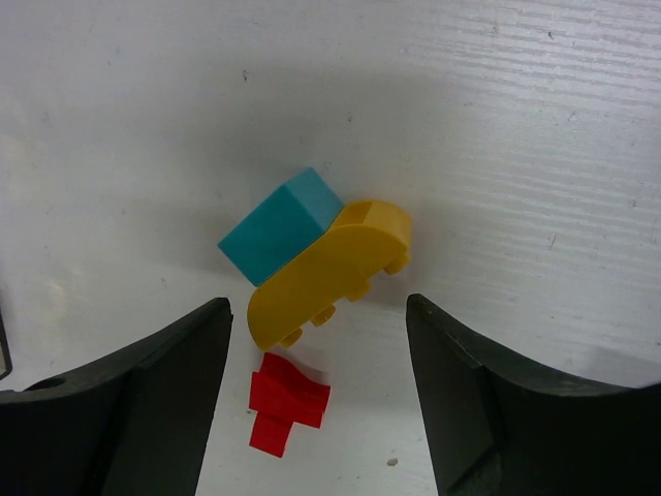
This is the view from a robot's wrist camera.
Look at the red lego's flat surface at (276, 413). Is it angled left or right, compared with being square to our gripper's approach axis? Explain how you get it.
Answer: Normal (right, down, forward): x=-0.20, y=0.35, z=-0.91
Fingers: x=0.00, y=-0.76, z=0.65
Result: Left
